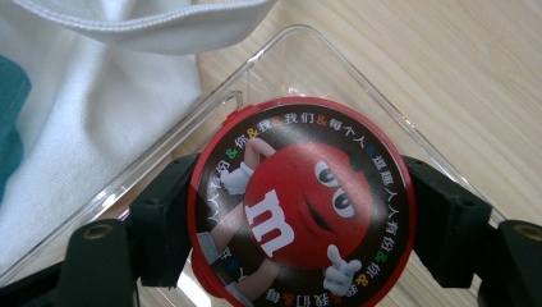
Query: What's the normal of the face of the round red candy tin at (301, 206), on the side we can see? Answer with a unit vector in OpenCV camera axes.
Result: [-0.02, -0.09, -1.00]
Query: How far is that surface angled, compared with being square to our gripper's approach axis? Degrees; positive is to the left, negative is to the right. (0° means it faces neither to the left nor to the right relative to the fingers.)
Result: 2
